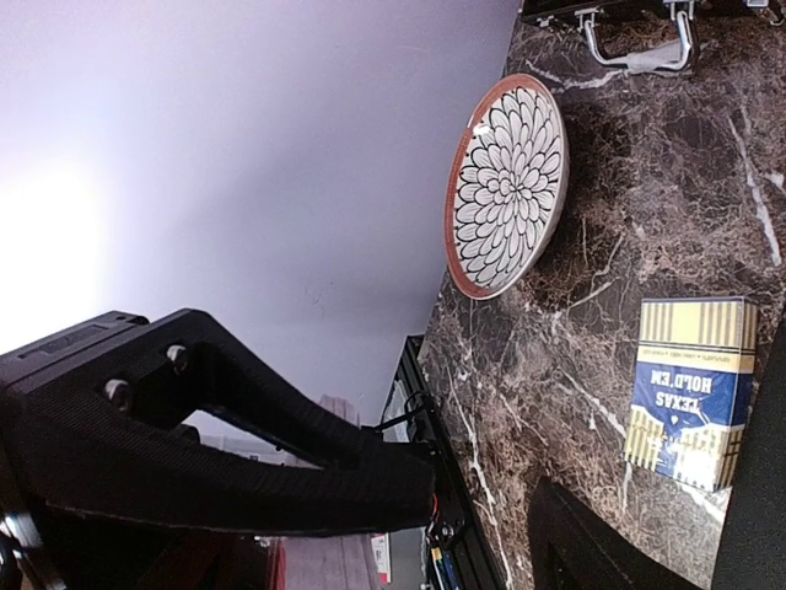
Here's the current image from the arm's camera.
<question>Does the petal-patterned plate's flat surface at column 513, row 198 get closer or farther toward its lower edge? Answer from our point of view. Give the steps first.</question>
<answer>Normal (right, down, forward): x=-0.95, y=-0.11, z=-0.30
Result: closer</answer>
